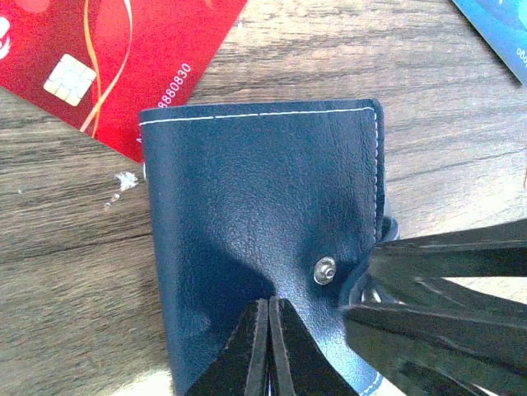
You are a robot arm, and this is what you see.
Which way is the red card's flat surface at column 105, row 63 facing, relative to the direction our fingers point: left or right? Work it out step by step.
Normal (right, down, forward): x=0.41, y=0.09, z=-0.91
Fingers: x=0.01, y=-0.41, z=0.91
Result: right

